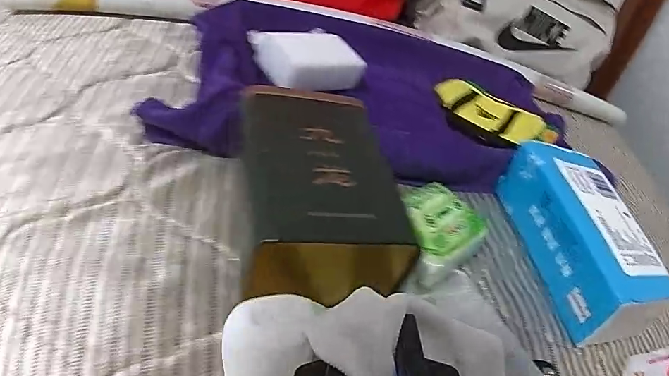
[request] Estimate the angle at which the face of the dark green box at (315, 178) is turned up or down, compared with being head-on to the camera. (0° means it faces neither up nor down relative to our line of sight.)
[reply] up by 49 degrees
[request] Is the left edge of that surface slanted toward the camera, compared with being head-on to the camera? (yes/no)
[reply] yes
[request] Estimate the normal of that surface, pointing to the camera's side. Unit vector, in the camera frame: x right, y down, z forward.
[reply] (0.26, -0.72, -0.65)
